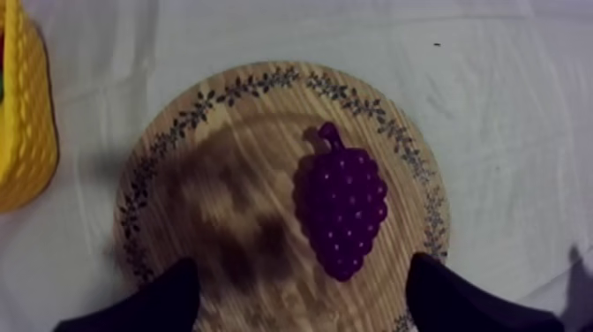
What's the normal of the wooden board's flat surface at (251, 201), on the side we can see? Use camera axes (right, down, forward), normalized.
x=0.08, y=-0.10, z=-0.99
